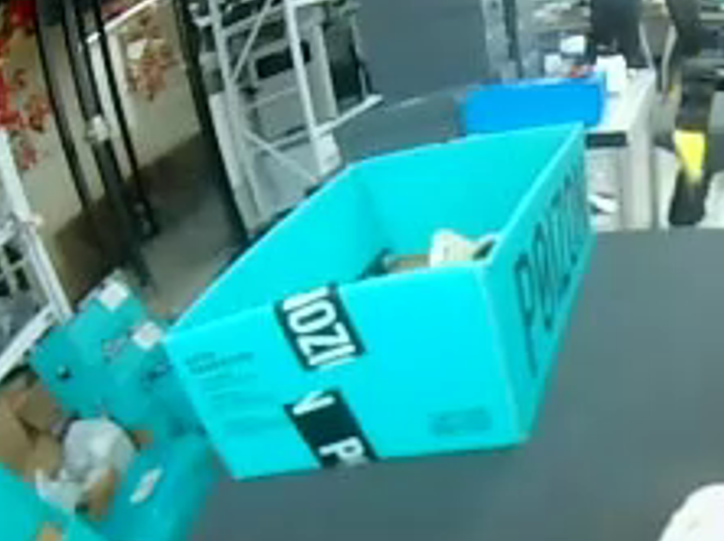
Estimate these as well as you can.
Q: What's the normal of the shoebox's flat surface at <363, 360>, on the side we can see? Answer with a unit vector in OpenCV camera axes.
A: (-0.32, 0.43, -0.85)
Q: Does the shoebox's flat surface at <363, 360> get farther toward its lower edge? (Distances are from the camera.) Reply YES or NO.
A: YES
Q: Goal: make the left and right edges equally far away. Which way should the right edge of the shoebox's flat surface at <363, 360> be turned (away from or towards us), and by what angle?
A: Turn it away from us by 21°
